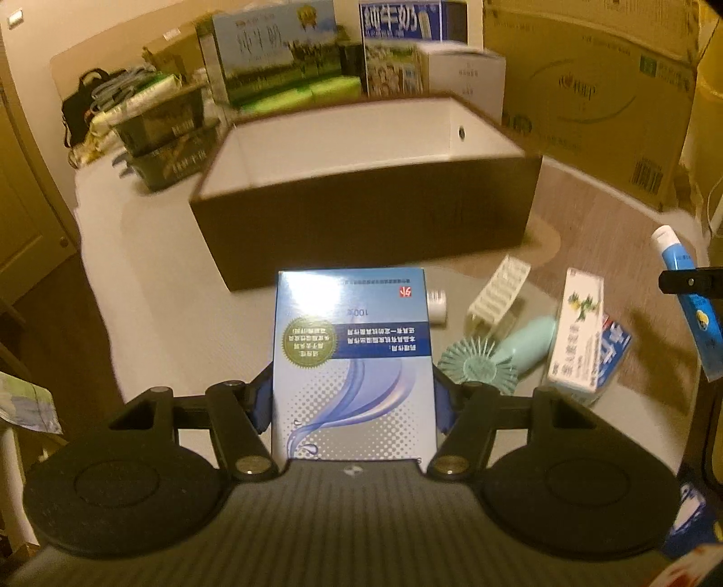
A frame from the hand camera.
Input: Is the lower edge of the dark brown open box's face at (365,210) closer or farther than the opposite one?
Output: farther
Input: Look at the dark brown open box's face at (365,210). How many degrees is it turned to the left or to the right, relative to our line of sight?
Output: right by 12°
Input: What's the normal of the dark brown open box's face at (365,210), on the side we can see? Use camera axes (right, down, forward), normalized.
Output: x=0.16, y=0.73, z=-0.67
